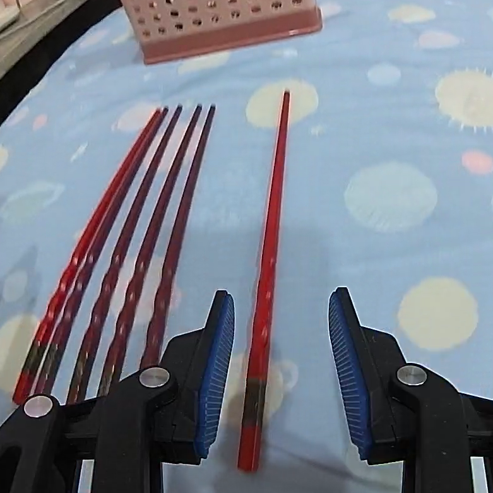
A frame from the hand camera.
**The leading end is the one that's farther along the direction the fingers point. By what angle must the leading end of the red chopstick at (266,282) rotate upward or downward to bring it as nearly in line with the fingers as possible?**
turn it 36 degrees down

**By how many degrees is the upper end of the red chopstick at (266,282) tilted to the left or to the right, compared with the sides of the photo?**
6 degrees right

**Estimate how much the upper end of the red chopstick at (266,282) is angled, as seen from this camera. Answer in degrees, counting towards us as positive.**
-36

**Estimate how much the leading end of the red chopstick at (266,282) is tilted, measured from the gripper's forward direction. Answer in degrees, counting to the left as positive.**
-5

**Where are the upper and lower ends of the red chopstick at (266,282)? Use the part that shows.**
(286,90) and (248,471)

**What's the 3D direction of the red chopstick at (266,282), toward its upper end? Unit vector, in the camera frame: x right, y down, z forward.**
[0.12, -0.84, 0.54]

